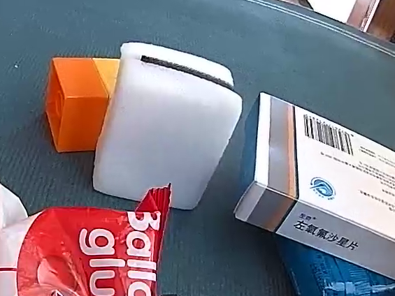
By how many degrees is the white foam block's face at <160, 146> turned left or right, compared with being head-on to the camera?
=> 2° right.
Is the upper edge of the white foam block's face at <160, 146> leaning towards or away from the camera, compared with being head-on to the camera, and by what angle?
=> 40° towards.
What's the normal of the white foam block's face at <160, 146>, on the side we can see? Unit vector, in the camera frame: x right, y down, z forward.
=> x=0.09, y=0.64, z=-0.76
